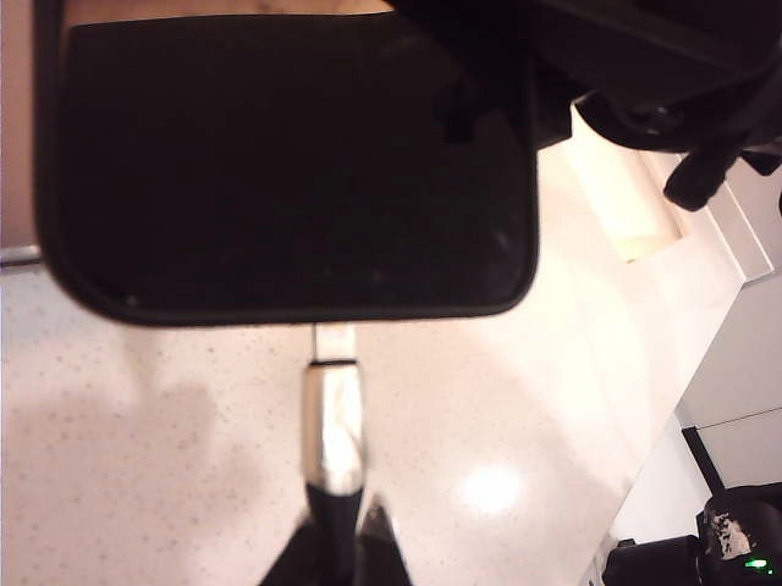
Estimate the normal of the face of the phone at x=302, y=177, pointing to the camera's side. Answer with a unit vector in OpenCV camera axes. (0.48, -0.09, -0.87)
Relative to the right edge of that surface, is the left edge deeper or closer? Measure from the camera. closer
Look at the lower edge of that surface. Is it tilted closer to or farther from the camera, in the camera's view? closer
